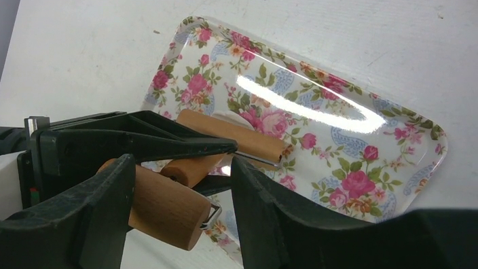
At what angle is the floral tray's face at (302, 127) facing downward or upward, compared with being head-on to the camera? 4° up.
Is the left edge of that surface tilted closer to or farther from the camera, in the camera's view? Farther.
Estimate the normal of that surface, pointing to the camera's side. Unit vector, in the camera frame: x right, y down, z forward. (-0.38, -0.04, -0.92)
